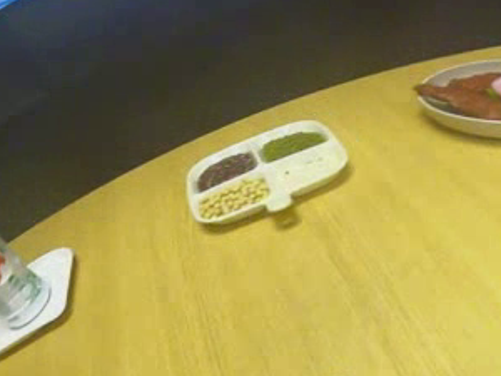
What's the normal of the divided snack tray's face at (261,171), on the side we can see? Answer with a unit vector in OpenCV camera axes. (-0.39, -0.81, -0.44)
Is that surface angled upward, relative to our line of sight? yes
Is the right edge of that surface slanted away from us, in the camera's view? no
